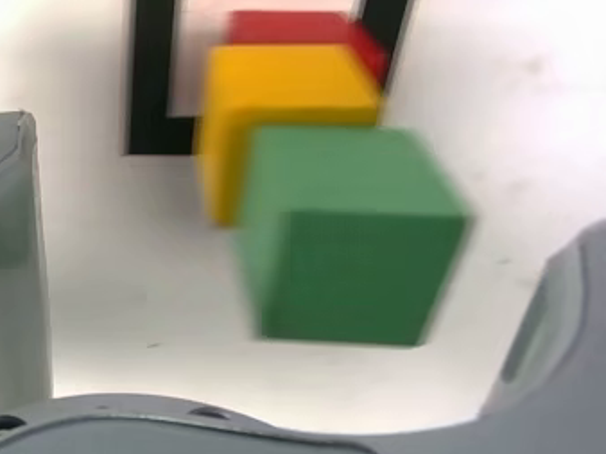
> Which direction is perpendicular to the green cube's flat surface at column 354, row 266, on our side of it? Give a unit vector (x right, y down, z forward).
[0.19, 0.58, -0.79]
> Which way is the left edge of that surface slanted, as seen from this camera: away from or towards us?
towards
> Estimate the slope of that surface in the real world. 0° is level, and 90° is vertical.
2 deg
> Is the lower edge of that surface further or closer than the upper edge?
further
